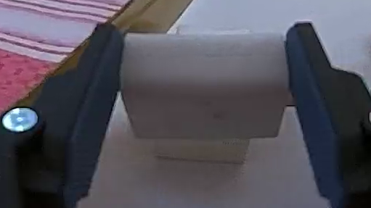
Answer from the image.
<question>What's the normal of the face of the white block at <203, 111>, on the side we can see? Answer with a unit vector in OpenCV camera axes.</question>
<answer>[-0.03, 0.88, -0.48]</answer>
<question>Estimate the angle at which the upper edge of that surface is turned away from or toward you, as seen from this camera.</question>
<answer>toward by 62 degrees</answer>
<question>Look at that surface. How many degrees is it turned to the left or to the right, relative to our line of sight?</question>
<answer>left by 1 degree</answer>
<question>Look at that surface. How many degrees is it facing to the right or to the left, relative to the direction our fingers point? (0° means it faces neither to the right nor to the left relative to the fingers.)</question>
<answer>left by 1 degree</answer>
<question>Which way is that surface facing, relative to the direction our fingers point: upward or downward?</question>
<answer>down</answer>
